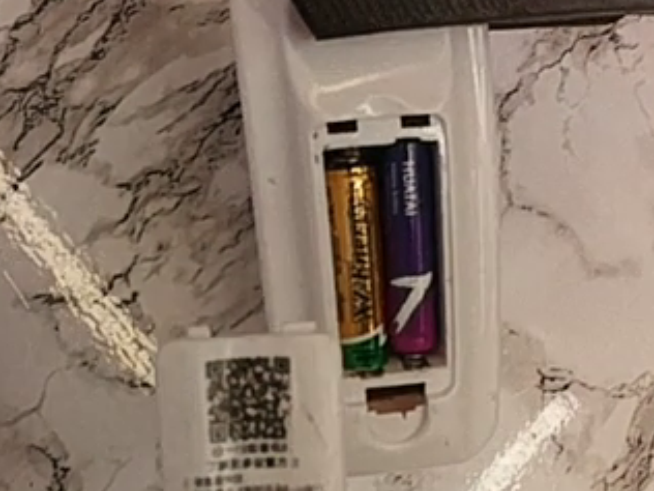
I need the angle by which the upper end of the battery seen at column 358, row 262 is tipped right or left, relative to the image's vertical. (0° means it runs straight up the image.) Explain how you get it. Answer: Ends: upper column 350, row 150; lower column 364, row 374
Result: Left by 4°.
